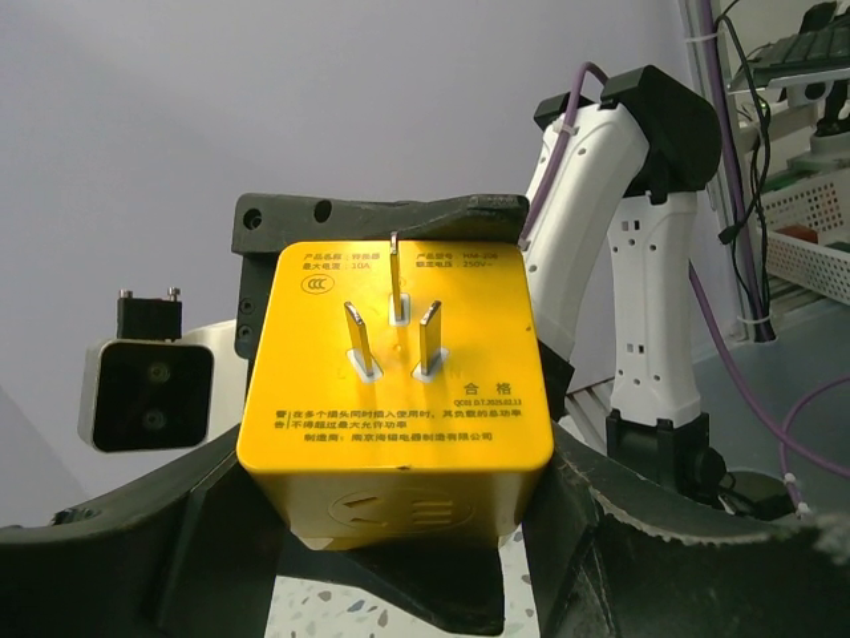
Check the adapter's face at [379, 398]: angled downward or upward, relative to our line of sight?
Up.

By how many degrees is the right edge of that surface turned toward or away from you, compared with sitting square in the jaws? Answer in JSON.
{"direction": "toward", "degrees": 1}

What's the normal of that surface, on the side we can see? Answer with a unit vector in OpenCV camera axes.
[-0.01, -0.62, -0.79]

